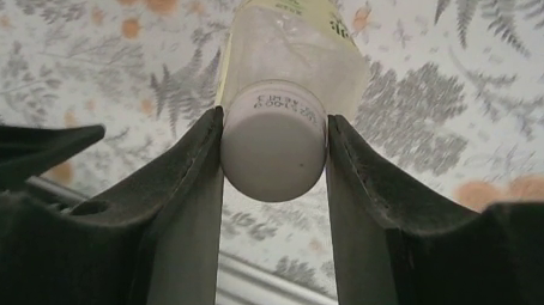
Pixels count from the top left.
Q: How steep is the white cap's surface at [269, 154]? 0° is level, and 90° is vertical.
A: 23 degrees
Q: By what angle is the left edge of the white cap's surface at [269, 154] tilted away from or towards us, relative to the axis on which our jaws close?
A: Away from us by 1 degree
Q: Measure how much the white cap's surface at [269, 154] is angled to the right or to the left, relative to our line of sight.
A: To the left by 3 degrees
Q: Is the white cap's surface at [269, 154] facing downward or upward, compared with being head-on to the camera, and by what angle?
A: Downward by 27 degrees
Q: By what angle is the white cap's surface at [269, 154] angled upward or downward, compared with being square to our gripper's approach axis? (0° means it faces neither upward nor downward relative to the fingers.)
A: Upward by 34 degrees
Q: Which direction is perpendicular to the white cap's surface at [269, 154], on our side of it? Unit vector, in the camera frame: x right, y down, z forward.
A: x=-0.04, y=0.45, z=-0.89
